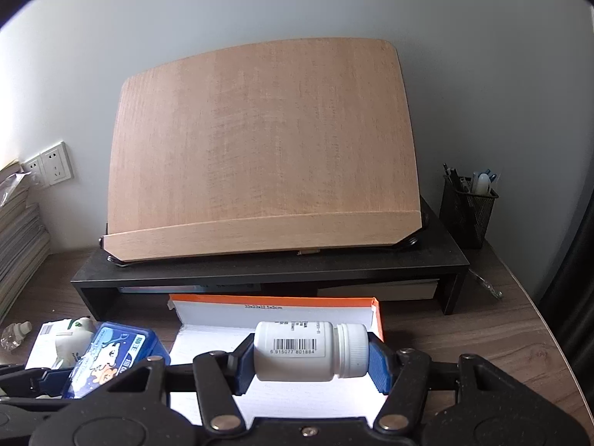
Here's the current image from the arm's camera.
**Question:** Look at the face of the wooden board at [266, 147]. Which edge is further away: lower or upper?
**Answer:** Upper

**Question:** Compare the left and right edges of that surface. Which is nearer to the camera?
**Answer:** Right

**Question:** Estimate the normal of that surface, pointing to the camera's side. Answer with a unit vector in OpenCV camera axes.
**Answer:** [-0.07, -0.08, -0.99]

